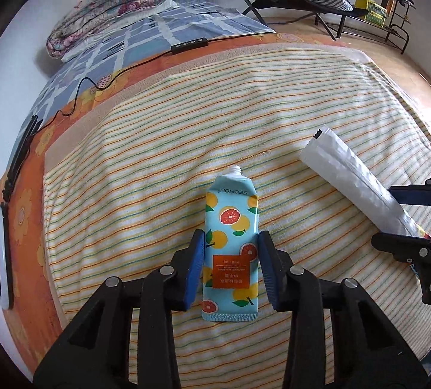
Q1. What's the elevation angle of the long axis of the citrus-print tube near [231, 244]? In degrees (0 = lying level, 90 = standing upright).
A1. 2 degrees

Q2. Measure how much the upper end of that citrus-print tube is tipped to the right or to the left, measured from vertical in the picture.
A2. 2 degrees to the right

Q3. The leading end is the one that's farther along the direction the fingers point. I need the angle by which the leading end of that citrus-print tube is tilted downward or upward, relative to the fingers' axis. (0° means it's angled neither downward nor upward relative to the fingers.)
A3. 56 degrees upward

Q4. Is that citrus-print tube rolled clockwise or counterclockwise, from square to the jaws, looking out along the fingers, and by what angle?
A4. 2 degrees clockwise

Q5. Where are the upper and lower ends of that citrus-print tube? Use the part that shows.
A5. [234, 165] and [228, 322]

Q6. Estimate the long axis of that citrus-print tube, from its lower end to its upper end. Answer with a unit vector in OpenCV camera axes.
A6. [0.06, -0.96, 0.28]

